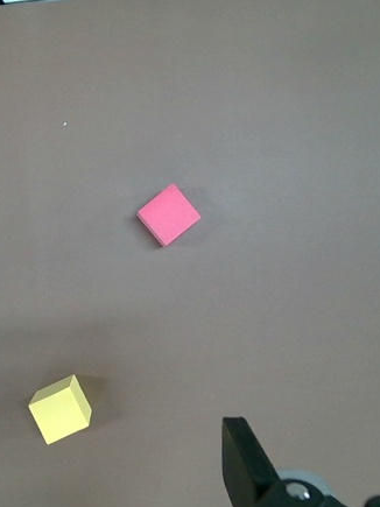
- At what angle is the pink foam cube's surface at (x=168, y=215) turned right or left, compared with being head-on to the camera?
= 5° right.
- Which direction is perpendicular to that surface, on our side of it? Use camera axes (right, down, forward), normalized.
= (0.13, -0.02, -0.99)
